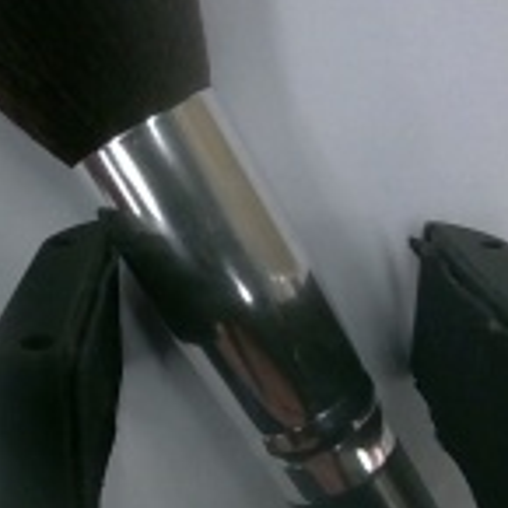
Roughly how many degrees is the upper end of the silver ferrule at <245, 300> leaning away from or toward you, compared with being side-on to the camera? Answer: Toward me by 13 degrees
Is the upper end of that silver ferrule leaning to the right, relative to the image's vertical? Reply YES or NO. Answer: NO
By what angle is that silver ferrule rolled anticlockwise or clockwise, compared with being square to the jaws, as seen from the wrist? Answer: Anticlockwise by 32 degrees
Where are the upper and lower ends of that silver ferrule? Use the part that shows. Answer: <137, 124> and <358, 484>
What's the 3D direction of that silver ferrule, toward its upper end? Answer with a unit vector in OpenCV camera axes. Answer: (-0.51, -0.84, -0.17)
